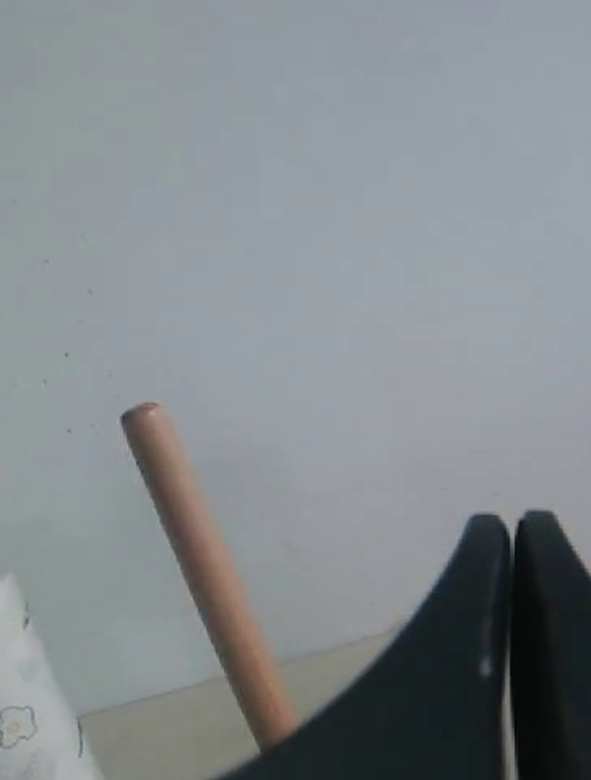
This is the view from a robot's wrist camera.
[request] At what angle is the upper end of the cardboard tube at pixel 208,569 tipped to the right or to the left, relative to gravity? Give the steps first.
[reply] Ends: upper 138,405; lower 280,740
Axis, lower to upper (right, down, forward): x=-0.34, y=-0.92, z=-0.18
Up: x=-0.36, y=-0.91, z=-0.19
Result: 1° right
